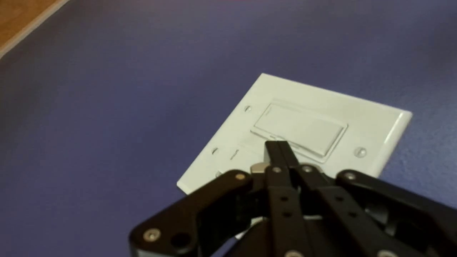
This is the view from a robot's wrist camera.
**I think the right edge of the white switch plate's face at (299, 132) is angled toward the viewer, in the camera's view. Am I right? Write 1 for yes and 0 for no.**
1

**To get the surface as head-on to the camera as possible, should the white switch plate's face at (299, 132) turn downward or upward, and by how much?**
turn it downward by 33°

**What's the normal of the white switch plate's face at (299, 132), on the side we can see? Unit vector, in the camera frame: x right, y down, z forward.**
x=-0.45, y=-0.53, z=-0.72

